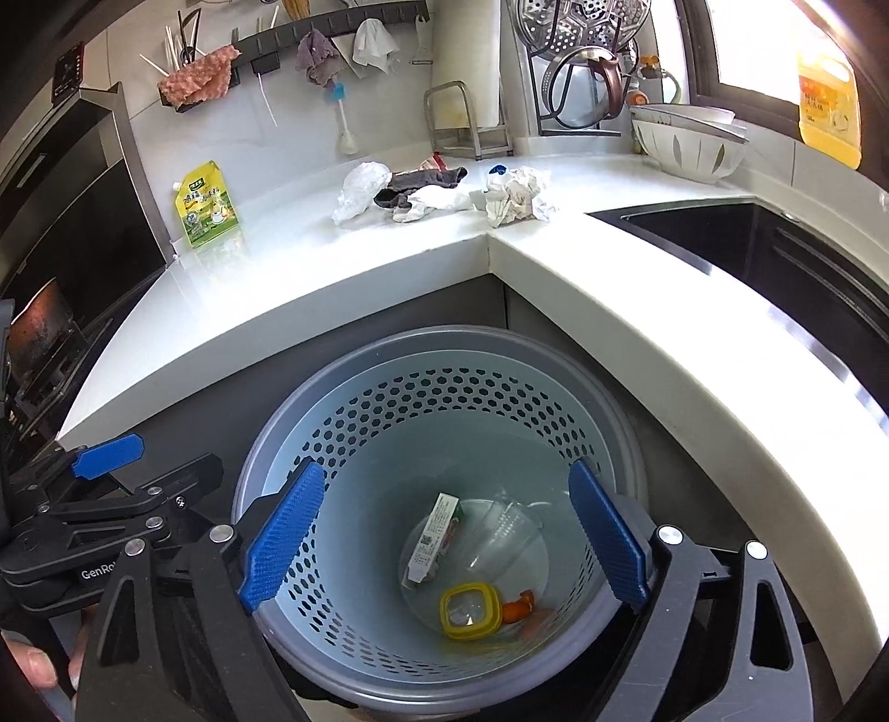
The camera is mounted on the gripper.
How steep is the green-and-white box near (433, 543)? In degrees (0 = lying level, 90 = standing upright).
8°
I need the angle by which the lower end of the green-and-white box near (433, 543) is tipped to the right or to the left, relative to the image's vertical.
Left by 25°
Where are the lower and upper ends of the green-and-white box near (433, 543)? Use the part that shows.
(410, 589) and (454, 496)
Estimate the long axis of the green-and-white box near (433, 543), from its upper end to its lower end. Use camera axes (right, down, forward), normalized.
(-0.41, 0.74, -0.54)
